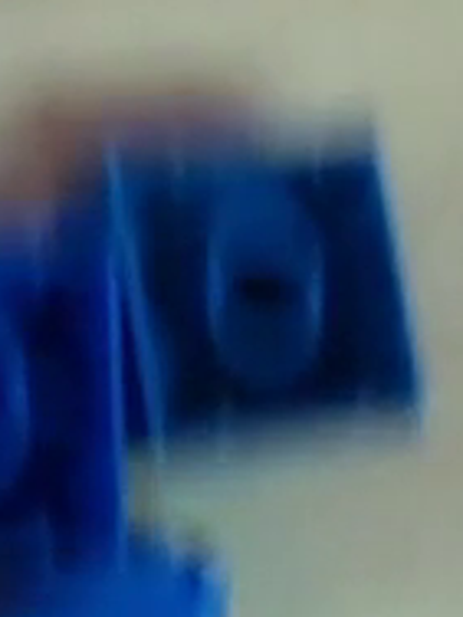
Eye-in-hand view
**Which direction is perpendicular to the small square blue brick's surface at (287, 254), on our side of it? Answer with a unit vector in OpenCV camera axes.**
(0.38, -0.08, -0.92)

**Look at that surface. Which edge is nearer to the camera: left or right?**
the left edge

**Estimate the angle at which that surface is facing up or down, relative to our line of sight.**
7 degrees up

